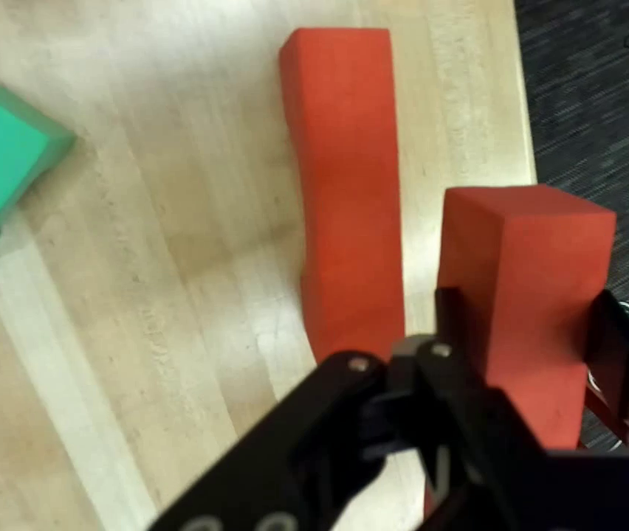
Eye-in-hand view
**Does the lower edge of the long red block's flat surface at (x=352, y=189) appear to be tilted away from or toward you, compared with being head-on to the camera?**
away

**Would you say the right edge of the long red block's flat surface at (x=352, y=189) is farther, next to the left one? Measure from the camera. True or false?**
true

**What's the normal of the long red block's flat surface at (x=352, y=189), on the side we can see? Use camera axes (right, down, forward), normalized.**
x=0.11, y=0.27, z=-0.96

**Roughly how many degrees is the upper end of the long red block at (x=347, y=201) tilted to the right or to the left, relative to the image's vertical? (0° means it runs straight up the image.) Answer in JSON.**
{"direction": "left", "degrees": 3}

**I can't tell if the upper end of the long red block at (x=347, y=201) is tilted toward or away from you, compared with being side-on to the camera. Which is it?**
toward

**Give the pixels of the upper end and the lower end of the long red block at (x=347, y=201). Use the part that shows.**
(x=339, y=28) and (x=355, y=361)

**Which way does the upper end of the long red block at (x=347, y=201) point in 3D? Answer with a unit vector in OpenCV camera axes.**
x=-0.06, y=-0.96, z=-0.29

